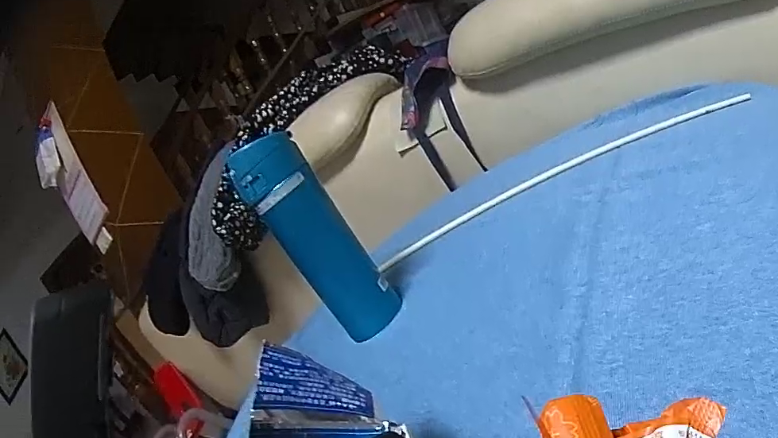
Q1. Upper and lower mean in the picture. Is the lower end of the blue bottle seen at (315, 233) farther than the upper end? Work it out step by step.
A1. Ends: lower (384, 327); upper (253, 135)
Axis, upper to lower (right, down, forward): x=0.54, y=0.80, z=0.25
Result: yes

